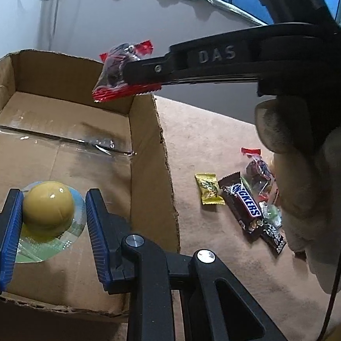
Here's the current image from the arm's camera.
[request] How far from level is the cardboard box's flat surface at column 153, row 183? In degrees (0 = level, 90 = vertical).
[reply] 85°.
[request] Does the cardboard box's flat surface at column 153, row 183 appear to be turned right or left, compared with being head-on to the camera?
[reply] Left.
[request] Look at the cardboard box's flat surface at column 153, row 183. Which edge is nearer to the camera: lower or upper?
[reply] The lower edge.
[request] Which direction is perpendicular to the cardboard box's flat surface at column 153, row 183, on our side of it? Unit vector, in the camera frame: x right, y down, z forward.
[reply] [-0.85, -0.26, -0.47]
